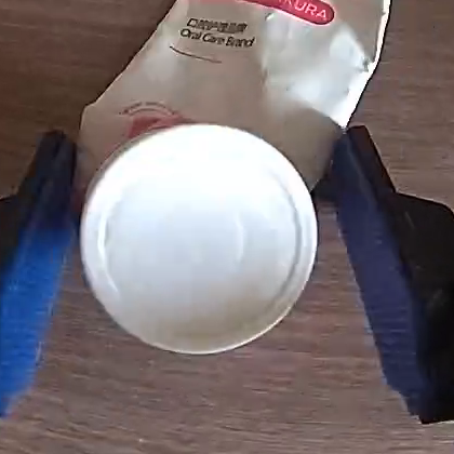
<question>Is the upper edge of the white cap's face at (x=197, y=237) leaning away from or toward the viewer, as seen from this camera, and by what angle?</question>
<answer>Toward the viewer by 12°</answer>
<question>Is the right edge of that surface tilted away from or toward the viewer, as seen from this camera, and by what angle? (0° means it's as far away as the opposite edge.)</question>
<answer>Away from the viewer by 6°</answer>
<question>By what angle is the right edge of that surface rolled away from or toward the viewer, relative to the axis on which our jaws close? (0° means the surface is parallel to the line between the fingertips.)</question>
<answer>Away from the viewer by 7°</answer>
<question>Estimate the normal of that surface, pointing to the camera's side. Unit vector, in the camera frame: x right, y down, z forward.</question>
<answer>[0.15, 0.20, -0.97]</answer>
